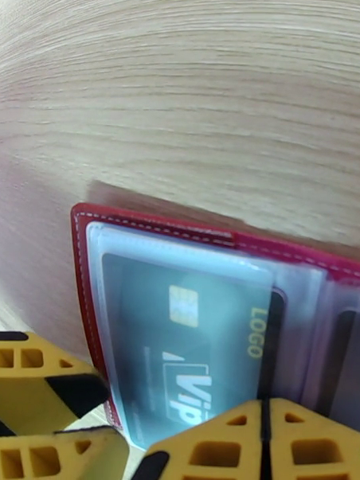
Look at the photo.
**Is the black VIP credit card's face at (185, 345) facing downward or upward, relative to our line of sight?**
down

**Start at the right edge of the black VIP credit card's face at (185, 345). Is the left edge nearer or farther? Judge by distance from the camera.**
farther

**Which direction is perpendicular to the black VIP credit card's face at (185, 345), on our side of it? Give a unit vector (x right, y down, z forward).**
[-0.51, 0.25, -0.83]

